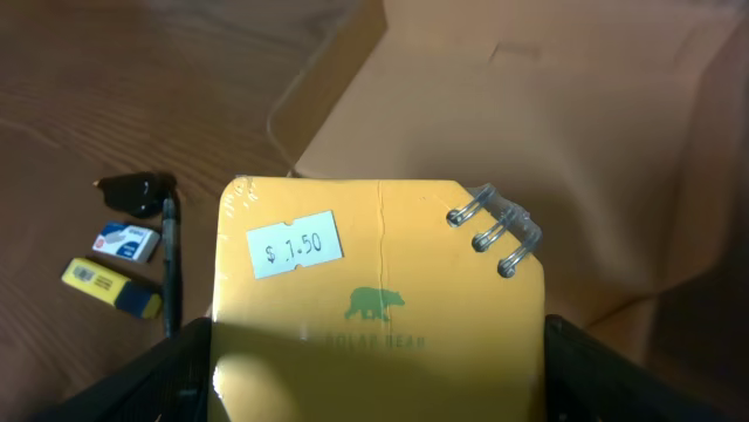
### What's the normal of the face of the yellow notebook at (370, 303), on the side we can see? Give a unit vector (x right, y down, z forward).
(0.01, -0.23, -0.97)

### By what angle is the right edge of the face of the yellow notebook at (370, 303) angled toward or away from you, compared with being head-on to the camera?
0 deg.

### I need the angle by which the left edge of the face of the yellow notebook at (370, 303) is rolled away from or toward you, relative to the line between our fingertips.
0 deg.

